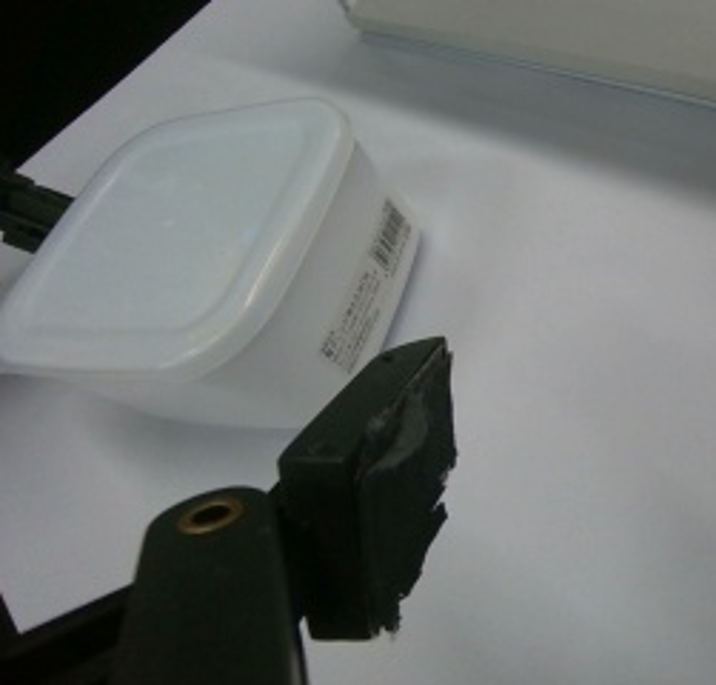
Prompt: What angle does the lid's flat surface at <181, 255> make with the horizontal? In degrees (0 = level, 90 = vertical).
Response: 3°

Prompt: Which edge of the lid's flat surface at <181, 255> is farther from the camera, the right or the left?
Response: the left edge

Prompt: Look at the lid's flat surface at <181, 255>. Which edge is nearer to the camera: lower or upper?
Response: the lower edge

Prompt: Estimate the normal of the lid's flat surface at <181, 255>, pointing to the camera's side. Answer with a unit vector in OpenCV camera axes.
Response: x=-0.54, y=-0.47, z=-0.70

